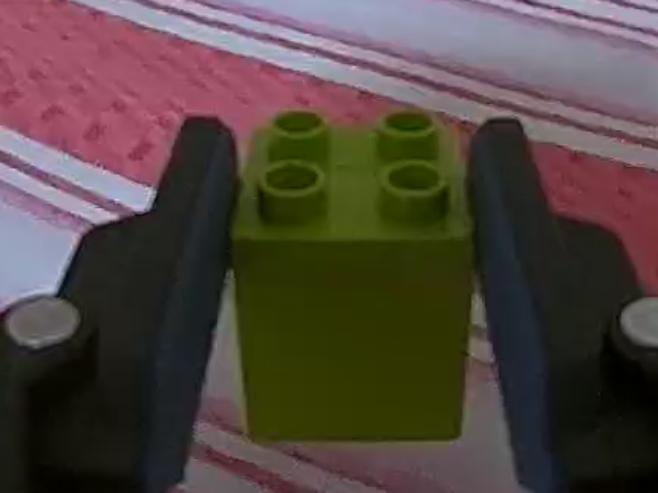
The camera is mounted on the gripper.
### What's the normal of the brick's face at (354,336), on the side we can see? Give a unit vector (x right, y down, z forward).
(-0.04, 0.69, -0.72)

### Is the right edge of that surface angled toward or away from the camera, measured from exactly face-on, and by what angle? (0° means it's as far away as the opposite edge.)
Toward by 2°.

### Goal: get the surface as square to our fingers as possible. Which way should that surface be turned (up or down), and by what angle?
Turn it up by 8°.

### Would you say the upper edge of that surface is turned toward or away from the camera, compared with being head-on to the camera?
Toward.

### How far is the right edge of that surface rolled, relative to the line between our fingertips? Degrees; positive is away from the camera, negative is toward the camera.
-2

